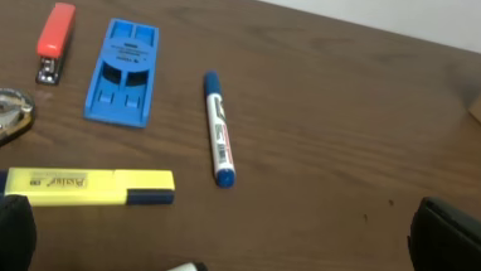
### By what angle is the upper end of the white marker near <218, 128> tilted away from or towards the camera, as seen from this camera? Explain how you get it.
Ends: upper <209, 71>; lower <227, 187>
Axis, lower to upper (right, down, forward): [-0.14, -0.70, 0.70]
Result: 47 degrees away

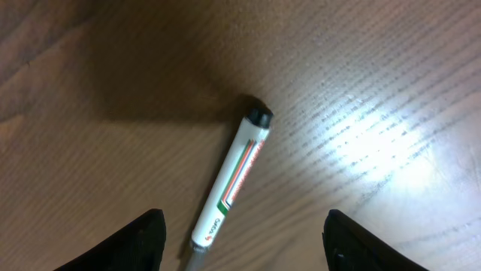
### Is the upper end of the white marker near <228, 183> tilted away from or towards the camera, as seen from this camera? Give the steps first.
Ends: upper <265, 107>; lower <186, 270>
Axis, lower to upper (right, down, forward): [0.39, -0.85, -0.36]
Result: towards

